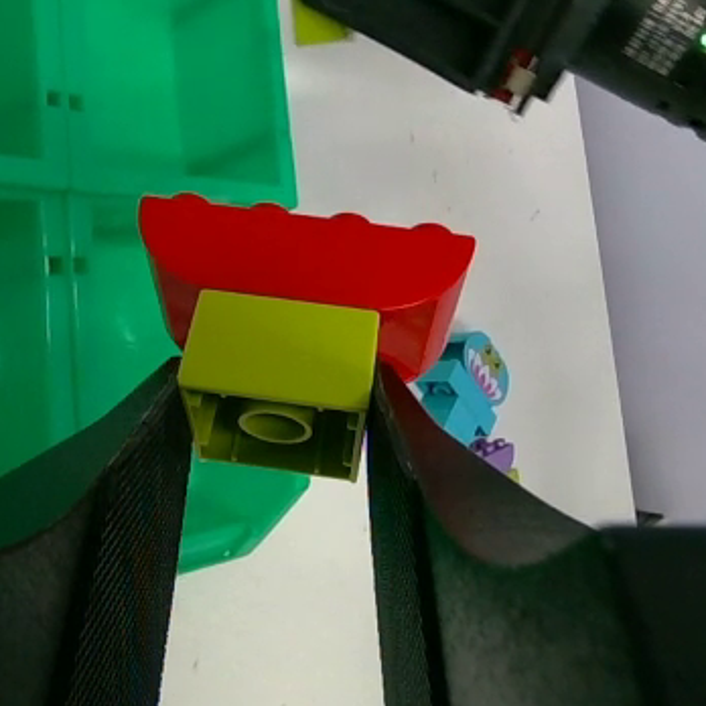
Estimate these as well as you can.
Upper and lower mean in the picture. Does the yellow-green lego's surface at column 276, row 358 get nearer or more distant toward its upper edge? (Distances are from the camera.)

More distant.

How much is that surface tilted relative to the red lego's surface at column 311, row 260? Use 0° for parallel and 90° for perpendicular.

2°.

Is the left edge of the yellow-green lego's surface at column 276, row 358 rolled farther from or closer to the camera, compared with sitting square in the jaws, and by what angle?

1° closer.

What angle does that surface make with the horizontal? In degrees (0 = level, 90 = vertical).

48°.

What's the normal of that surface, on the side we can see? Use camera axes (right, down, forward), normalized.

[0.06, -0.40, -0.91]

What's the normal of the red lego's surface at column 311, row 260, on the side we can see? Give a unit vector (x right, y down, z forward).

[0.05, -0.43, -0.90]

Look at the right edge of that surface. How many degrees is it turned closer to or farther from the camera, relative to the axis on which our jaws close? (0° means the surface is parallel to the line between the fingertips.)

0°.

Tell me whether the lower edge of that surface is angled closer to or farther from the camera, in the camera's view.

Closer.

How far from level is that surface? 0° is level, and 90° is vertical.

49°.

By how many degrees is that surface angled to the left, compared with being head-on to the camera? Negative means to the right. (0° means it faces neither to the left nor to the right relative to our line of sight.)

0

